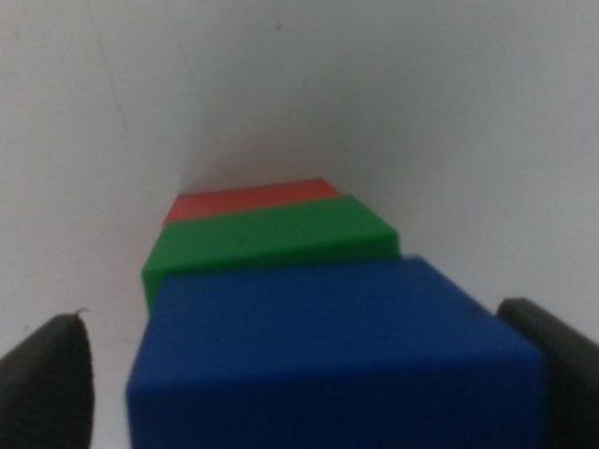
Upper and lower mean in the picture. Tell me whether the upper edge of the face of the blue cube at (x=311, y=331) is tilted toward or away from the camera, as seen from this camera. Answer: away from the camera
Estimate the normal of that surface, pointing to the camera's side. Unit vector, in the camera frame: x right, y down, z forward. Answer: x=-0.01, y=-0.97, z=-0.24
